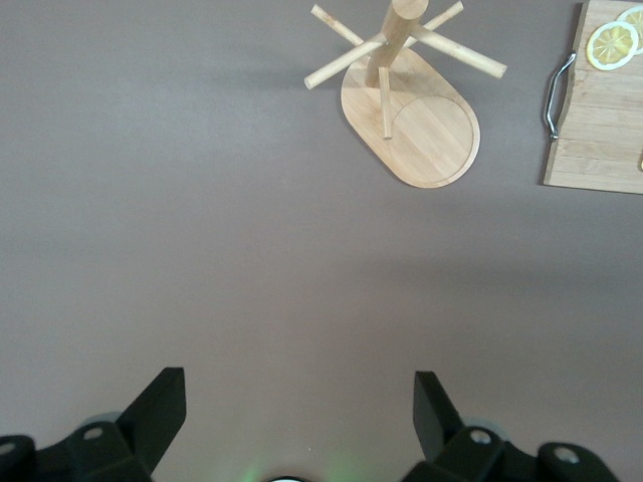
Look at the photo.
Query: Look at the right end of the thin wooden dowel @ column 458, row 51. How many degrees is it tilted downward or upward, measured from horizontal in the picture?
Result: Downward by 25°.
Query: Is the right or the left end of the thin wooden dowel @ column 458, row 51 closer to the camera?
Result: The right end.
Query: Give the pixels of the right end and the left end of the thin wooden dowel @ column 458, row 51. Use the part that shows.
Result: column 503, row 72 and column 412, row 30
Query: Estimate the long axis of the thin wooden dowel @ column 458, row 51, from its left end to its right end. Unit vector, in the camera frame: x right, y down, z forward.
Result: x=0.81, y=0.53, z=-0.25
